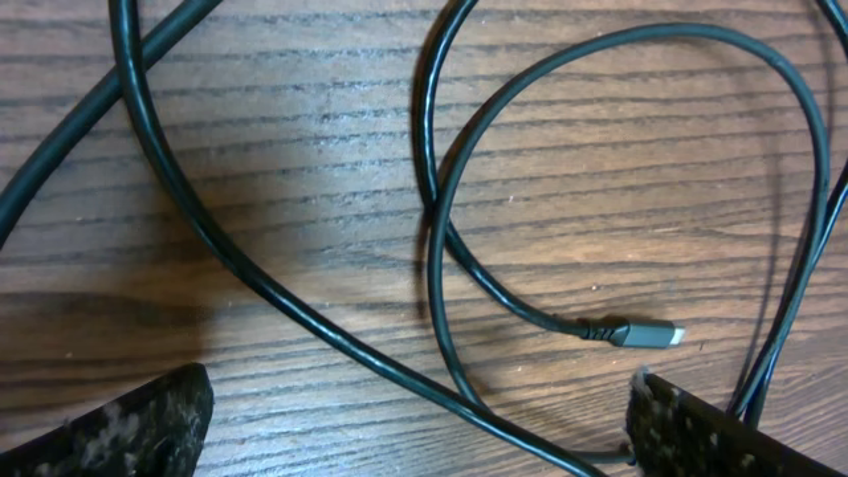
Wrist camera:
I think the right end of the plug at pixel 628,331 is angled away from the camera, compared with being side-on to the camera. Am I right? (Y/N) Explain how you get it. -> Ends: right 684,335; left 578,327
Axis, left to right (right, down, forward): x=0.97, y=0.12, z=0.22
Result: Y
